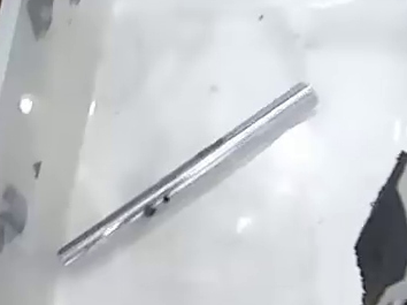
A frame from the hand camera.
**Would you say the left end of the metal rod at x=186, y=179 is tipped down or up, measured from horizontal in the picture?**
Down

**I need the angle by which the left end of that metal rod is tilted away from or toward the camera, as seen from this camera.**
Toward the camera by 5 degrees

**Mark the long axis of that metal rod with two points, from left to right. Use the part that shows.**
x=61, y=262 and x=315, y=92

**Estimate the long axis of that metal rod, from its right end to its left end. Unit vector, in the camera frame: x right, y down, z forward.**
(-0.82, 0.56, -0.13)

